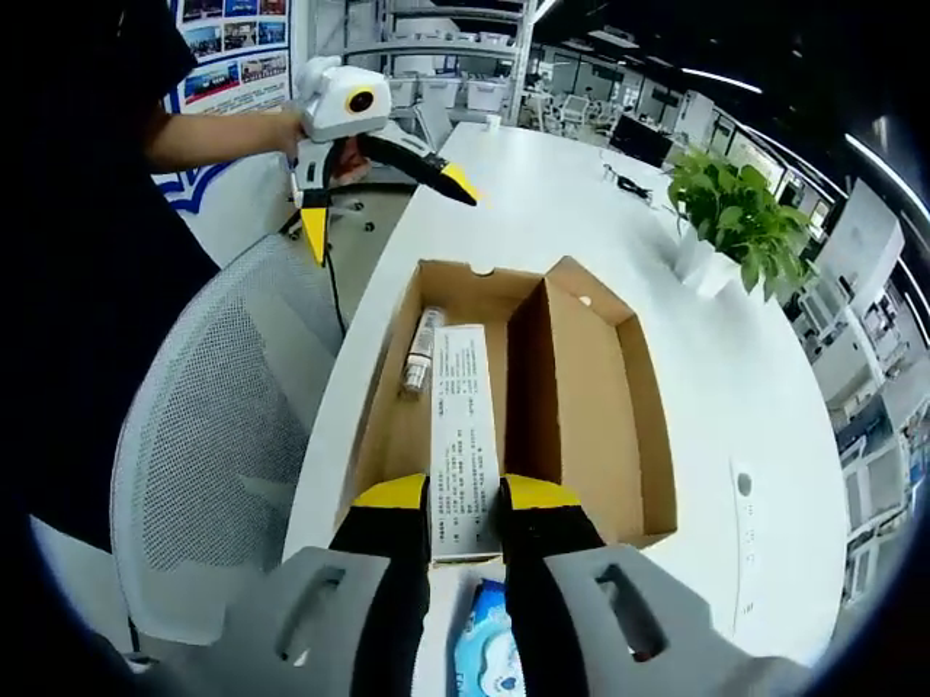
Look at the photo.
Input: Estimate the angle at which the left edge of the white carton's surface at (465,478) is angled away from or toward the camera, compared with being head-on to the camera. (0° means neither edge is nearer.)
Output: away from the camera by 1 degree
